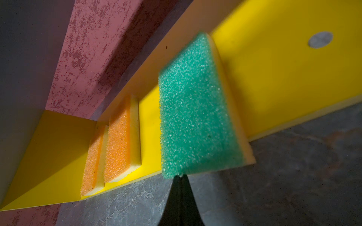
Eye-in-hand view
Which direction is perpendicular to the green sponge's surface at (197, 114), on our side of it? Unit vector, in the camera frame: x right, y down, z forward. [-0.66, -0.24, -0.71]
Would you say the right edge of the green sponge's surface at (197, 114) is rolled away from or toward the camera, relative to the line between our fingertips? Toward the camera
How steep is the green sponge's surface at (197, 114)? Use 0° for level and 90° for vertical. 2 degrees
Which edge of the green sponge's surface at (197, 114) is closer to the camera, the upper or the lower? The lower edge
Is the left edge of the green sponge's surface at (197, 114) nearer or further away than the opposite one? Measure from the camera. Further away
